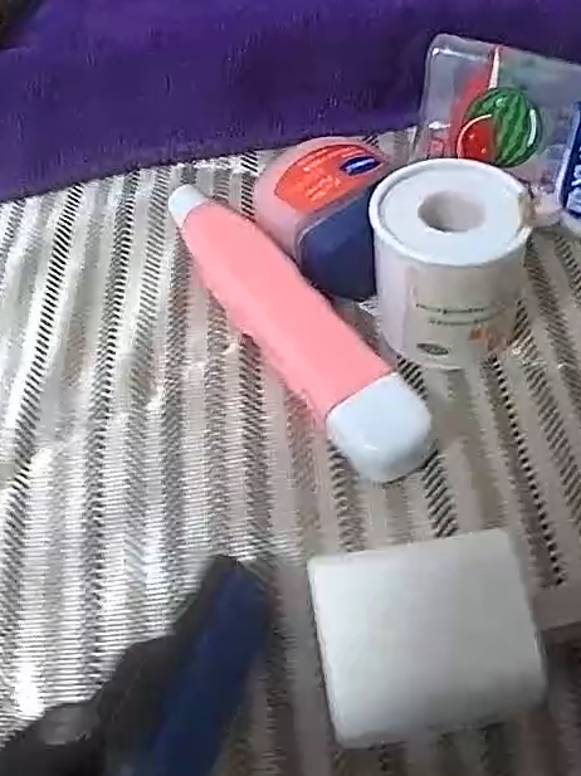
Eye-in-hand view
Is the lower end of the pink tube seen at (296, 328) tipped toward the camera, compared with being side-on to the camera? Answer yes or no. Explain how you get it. Ends: lower (416, 466); upper (178, 189)
Axis, upper to lower (right, down, forward): x=0.54, y=0.66, z=-0.53
Result: Yes
